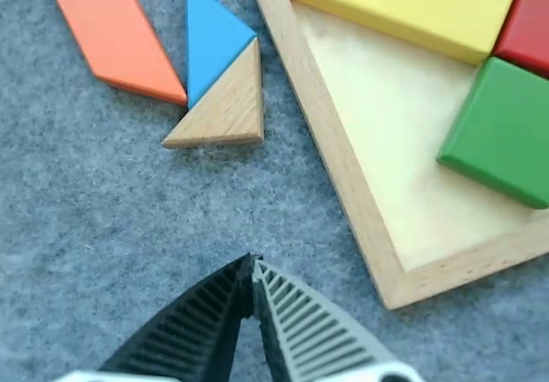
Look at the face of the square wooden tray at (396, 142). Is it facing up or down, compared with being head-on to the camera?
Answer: up
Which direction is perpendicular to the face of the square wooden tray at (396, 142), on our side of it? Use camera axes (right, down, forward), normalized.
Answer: (-0.11, -0.10, -0.99)
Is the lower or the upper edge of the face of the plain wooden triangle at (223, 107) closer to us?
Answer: the lower edge
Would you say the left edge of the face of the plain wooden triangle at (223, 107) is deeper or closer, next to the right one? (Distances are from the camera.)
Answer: deeper
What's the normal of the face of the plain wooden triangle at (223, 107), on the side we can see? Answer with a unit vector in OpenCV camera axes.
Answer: (-0.12, -0.15, -0.98)
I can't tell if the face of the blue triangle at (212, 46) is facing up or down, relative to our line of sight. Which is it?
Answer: up
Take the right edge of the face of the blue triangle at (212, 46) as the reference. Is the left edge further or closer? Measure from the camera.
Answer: further
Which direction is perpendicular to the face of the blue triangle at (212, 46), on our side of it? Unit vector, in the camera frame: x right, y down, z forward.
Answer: (-0.09, -0.11, -0.99)
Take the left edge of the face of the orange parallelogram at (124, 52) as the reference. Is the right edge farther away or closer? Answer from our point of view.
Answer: closer
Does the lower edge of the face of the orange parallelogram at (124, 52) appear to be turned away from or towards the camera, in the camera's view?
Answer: towards the camera
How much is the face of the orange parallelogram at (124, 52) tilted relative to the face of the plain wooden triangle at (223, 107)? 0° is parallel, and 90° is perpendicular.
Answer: 3 degrees
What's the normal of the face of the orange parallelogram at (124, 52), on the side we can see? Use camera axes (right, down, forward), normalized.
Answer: (-0.08, -0.11, -0.99)
